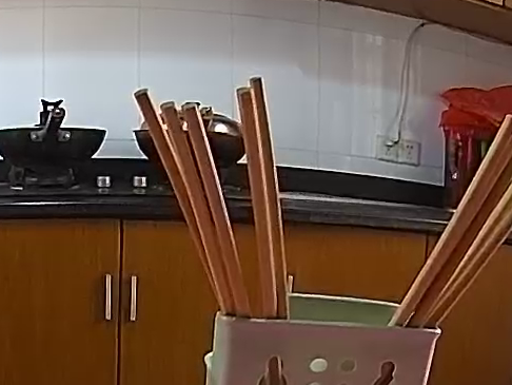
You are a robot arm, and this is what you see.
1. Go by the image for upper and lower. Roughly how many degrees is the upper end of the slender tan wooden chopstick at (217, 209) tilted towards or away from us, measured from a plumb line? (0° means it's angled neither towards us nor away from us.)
24° towards
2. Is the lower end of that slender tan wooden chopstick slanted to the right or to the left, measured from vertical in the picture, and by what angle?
14° right
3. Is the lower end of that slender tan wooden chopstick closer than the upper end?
no
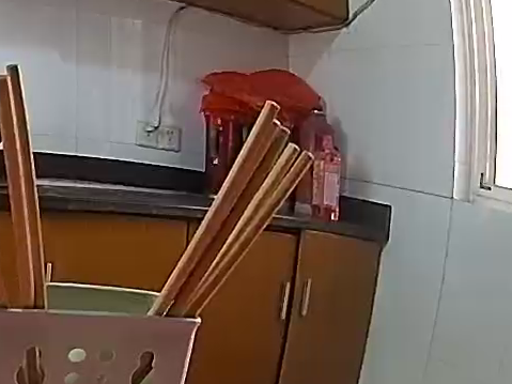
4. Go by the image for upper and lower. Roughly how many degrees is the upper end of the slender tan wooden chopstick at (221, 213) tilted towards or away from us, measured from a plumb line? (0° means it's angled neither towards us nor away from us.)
8° towards
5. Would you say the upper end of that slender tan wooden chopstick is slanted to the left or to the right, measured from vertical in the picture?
right
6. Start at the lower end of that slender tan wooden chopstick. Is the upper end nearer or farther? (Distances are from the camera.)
nearer
